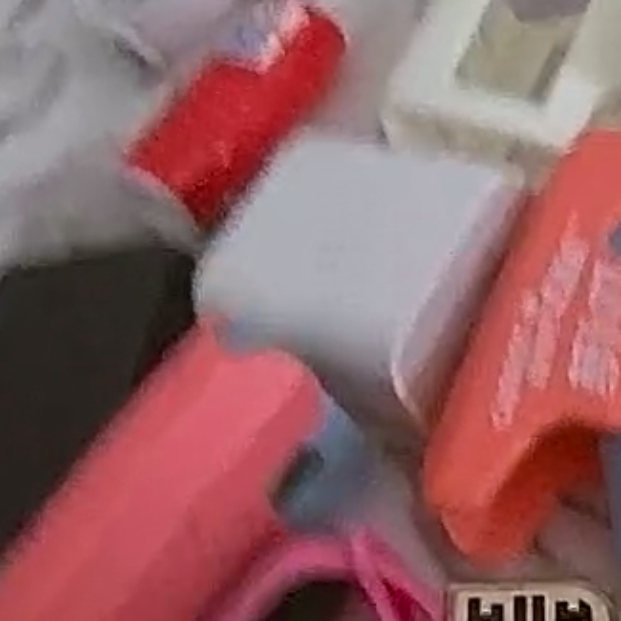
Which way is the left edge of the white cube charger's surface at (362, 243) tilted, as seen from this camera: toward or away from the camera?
Away
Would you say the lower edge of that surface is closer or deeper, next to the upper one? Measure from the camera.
Closer
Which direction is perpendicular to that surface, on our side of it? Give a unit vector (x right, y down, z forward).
x=-0.39, y=-0.54, z=-0.75
